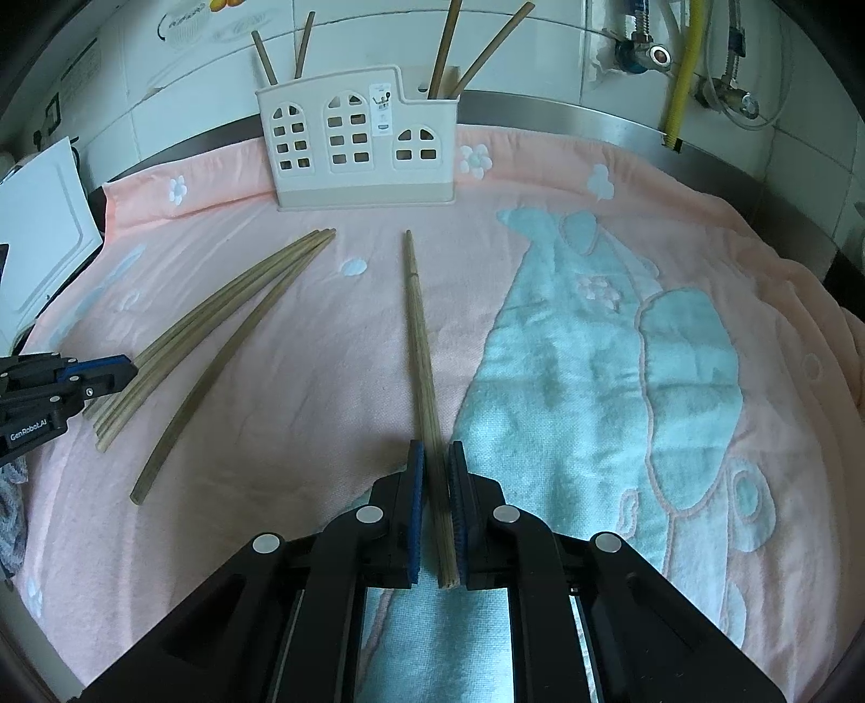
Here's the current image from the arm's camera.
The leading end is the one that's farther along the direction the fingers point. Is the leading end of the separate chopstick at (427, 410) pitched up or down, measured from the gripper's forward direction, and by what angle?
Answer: up by 33 degrees
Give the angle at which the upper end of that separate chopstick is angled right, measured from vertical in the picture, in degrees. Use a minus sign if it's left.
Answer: -7
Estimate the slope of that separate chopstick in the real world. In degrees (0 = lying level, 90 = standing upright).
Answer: 1 degree
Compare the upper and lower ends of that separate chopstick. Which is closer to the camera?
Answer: lower
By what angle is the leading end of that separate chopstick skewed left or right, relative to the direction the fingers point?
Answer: left by 8 degrees
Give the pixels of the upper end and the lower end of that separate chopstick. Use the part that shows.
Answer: (405, 230) and (451, 588)
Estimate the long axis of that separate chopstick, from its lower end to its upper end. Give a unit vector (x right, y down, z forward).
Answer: (-0.12, -0.71, 0.70)
